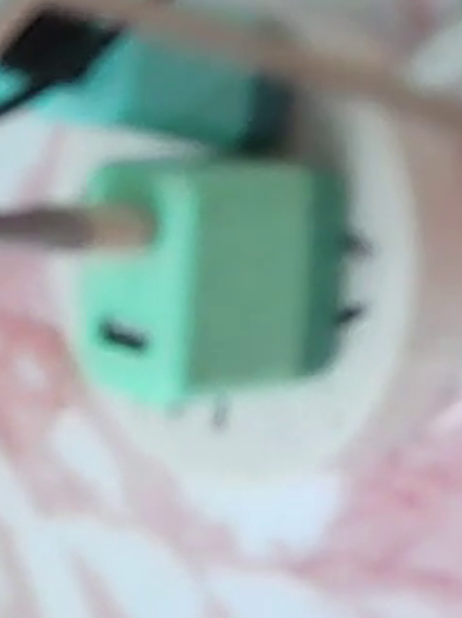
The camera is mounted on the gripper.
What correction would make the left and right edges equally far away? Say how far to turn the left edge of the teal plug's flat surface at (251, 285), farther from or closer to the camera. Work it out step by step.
Normal (right, down, forward): x=0.74, y=0.18, z=-0.64
Result: Turn it farther from the camera by 50 degrees.
